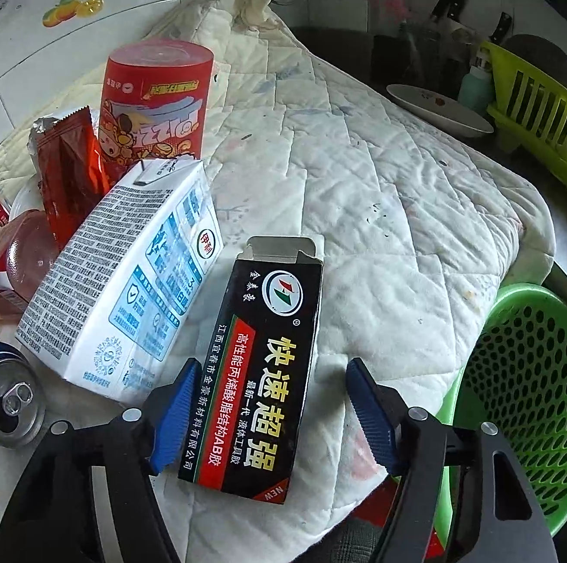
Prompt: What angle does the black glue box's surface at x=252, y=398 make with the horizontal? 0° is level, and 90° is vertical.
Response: 4°

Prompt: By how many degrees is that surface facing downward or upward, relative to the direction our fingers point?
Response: 41° upward

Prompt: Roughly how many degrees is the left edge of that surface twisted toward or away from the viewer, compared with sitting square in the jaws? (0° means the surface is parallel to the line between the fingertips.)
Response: 5° away from the viewer

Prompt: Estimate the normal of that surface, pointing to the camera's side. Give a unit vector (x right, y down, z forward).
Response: x=-0.05, y=-0.48, z=-0.88

